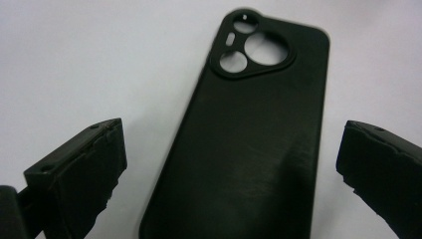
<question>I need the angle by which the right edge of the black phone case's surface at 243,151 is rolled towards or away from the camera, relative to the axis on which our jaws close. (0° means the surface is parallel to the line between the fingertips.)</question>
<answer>away from the camera by 1 degree</answer>
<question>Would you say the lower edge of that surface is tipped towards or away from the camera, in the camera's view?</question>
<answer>towards the camera</answer>
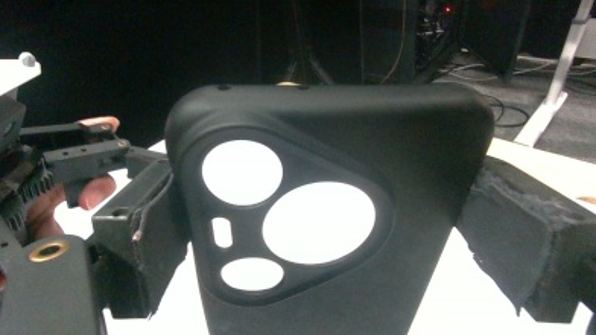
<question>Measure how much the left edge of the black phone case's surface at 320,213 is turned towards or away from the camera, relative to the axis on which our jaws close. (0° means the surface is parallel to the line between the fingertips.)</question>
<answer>towards the camera by 6 degrees</answer>
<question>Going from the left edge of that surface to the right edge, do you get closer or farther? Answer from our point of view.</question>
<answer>farther</answer>
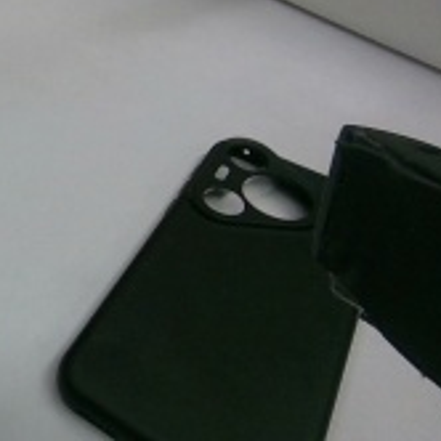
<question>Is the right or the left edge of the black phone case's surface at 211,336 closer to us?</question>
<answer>the left edge</answer>
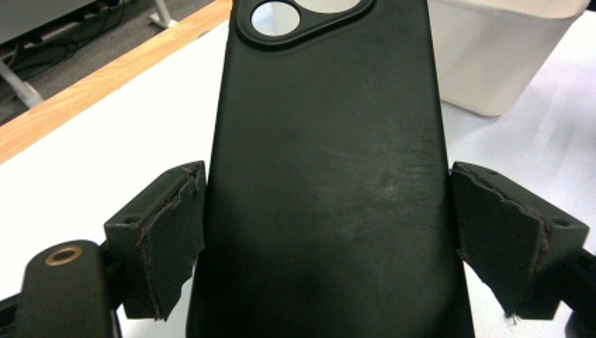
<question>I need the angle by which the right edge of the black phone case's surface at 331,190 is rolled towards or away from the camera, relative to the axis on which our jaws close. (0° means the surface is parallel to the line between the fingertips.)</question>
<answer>towards the camera by 2 degrees</answer>
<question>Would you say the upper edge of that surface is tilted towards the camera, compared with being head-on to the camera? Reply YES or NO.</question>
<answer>NO</answer>
